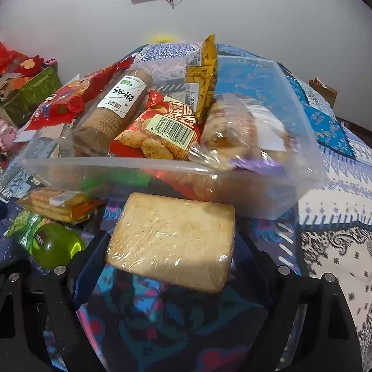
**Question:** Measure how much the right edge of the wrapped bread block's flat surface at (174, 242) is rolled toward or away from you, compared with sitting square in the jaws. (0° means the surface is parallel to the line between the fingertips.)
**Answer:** 9° toward.

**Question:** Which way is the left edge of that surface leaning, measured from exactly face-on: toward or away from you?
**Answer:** Away.

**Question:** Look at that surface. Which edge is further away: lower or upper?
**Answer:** Upper.

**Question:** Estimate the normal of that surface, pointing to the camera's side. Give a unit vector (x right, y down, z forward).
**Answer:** x=-0.09, y=-0.60, z=-0.79

